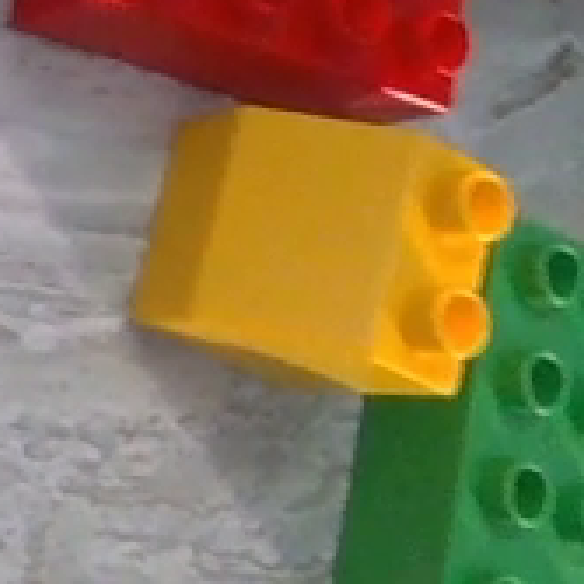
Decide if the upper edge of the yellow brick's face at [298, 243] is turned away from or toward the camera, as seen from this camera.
away
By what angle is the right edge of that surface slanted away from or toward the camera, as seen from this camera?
3° toward
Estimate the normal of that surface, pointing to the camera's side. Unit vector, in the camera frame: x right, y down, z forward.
[-0.06, -0.26, -0.96]
